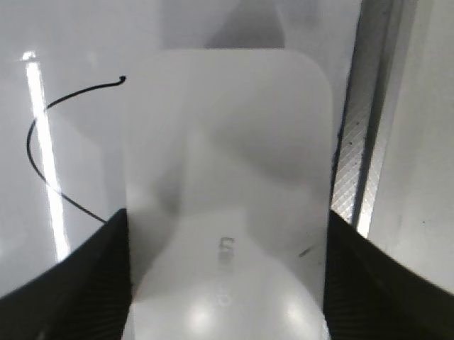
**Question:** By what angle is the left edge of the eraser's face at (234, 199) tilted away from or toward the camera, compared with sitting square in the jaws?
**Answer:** away by 4 deg

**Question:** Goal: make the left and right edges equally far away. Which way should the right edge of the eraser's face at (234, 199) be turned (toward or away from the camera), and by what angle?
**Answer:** turn it away from the camera by 2 deg

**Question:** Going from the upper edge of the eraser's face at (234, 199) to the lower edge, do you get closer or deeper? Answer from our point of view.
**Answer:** deeper

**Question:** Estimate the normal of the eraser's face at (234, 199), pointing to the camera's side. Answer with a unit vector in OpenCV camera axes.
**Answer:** (-0.05, 0.21, -0.98)

